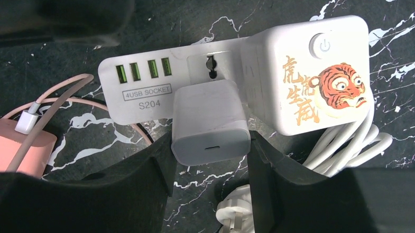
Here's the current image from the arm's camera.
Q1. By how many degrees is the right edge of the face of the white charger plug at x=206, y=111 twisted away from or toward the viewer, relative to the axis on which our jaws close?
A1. 6° toward the viewer

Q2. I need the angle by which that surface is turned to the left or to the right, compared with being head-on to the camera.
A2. 12° to the left

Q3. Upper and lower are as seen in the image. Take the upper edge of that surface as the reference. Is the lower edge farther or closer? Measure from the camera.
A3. closer

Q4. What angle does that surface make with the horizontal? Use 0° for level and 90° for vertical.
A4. 59°

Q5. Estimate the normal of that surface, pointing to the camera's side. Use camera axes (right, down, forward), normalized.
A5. x=-0.15, y=-0.68, z=-0.72

